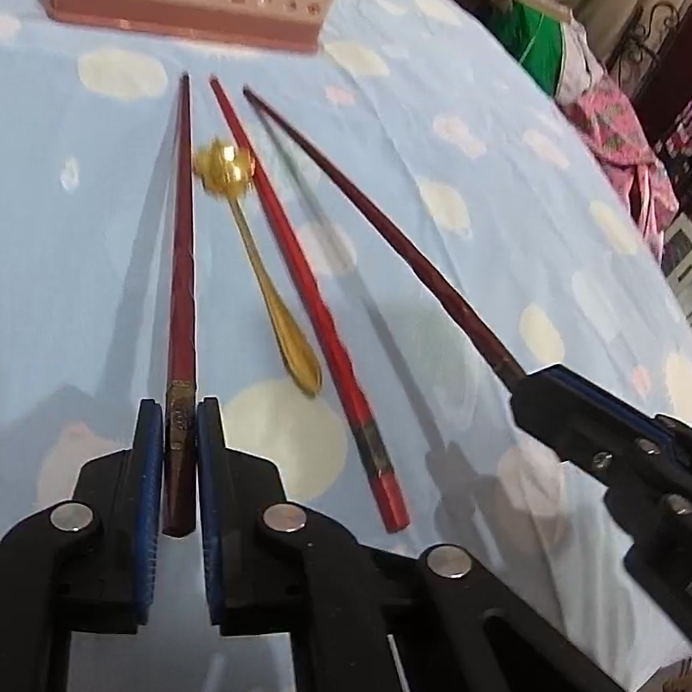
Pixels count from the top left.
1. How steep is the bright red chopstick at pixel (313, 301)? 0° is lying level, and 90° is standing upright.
1°
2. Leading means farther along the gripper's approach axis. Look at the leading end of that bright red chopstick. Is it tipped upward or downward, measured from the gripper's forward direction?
up
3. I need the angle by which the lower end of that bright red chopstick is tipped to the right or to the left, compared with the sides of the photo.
23° right
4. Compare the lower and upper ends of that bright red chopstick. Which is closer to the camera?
lower
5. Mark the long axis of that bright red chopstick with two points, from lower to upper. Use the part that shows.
(399, 530) and (211, 77)
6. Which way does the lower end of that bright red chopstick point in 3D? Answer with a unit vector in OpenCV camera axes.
x=0.37, y=0.87, z=-0.34
